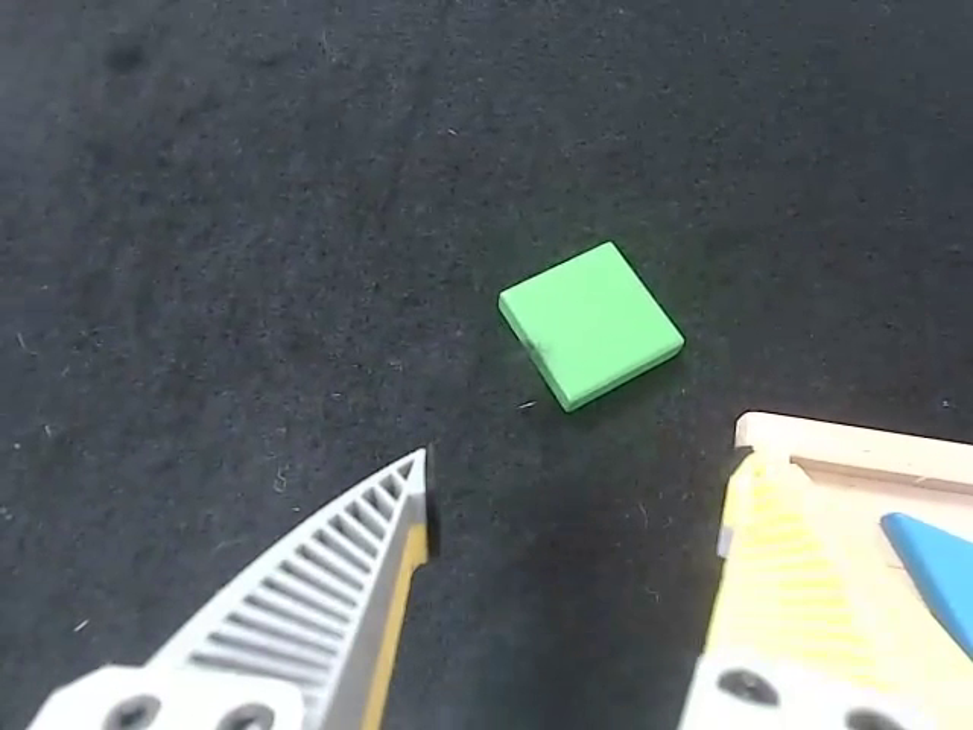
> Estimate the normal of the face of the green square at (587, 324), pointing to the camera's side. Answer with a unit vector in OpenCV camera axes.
x=0.01, y=-0.38, z=-0.92
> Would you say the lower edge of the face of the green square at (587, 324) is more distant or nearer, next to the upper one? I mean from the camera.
Nearer.
